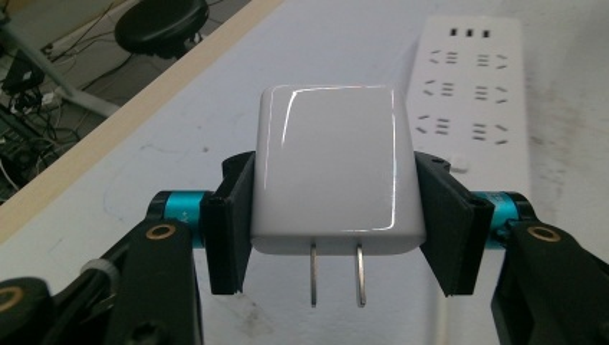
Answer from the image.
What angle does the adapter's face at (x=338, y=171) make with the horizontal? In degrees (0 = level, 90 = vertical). 14°
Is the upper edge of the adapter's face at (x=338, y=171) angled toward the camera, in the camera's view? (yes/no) no
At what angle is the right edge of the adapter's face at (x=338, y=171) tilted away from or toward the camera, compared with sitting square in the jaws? toward the camera by 4°
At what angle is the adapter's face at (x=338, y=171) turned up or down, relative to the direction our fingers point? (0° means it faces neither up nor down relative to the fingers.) up by 40°
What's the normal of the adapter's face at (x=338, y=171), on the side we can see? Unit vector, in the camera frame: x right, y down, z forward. [-0.06, -0.38, -0.92]
